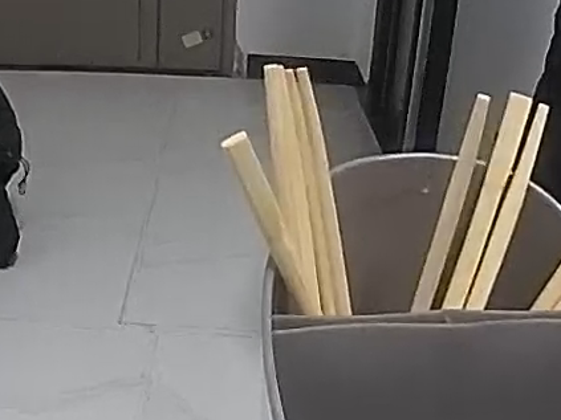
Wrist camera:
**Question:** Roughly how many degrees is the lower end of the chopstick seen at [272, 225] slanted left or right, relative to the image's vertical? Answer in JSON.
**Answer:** {"direction": "right", "degrees": 24}

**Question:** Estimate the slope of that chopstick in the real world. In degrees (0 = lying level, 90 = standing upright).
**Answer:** 63°

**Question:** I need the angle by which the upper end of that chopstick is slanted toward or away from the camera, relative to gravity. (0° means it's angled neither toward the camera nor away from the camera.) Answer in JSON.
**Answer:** {"direction": "toward", "degrees": 13}

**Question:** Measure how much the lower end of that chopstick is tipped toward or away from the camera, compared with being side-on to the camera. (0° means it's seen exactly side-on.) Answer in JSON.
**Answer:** {"direction": "away", "degrees": 35}

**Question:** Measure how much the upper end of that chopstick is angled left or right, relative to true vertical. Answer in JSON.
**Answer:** {"direction": "left", "degrees": 24}

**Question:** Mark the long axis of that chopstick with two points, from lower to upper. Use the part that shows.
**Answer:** [312, 316] and [231, 135]

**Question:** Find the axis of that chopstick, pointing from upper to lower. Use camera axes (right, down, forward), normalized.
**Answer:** x=0.33, y=0.77, z=0.55

